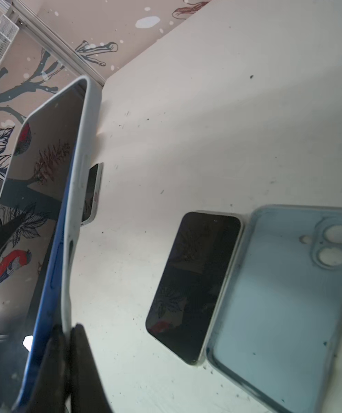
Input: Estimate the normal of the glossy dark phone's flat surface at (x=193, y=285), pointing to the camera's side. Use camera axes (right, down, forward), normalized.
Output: (-0.58, -0.41, -0.70)
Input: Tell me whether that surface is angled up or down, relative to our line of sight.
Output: Up.
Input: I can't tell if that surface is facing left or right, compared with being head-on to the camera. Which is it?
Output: Left.
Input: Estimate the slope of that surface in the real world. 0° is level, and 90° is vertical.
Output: 2 degrees.
